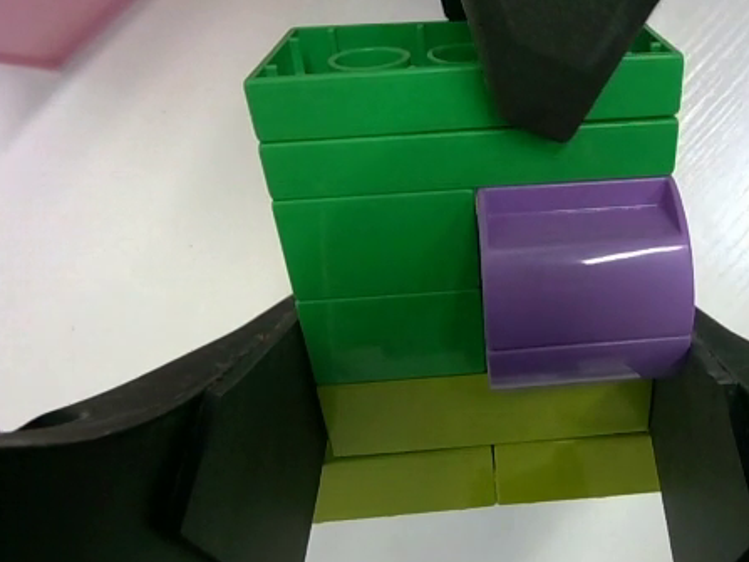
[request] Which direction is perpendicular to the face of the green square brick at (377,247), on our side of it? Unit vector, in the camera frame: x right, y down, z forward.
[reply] x=-0.10, y=0.57, z=-0.81
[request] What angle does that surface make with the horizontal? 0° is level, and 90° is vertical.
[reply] 24°.
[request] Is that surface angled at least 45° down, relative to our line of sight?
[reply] No.
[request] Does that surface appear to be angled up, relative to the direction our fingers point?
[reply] Yes.
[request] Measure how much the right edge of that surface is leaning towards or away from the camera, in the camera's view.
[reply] Towards by 7°.
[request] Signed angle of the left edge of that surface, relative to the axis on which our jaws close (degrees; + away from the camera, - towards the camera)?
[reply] -5
